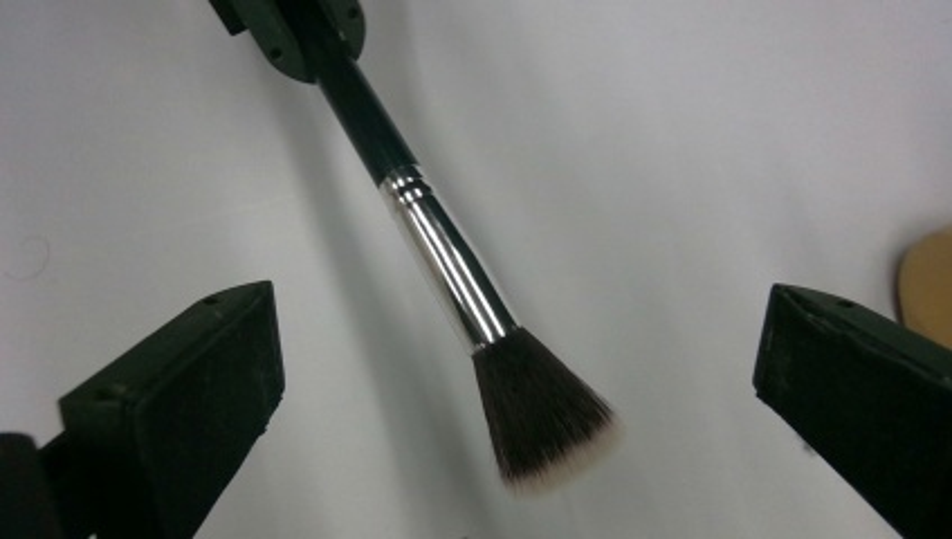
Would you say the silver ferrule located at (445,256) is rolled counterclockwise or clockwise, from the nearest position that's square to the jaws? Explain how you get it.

Ends: upper (396,170); lower (494,341)
Axis, lower to upper (right, down, forward): x=-0.49, y=-0.83, z=0.26
Fingers: x=-0.01, y=-0.30, z=0.96
Result: Counterclockwise

